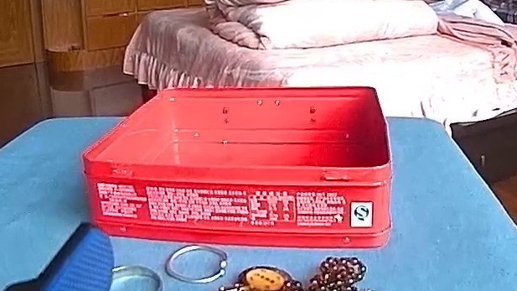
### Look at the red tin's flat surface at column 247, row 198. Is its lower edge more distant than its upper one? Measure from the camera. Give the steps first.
Normal (right, down, forward): [-0.16, 0.34, -0.93]
Result: yes

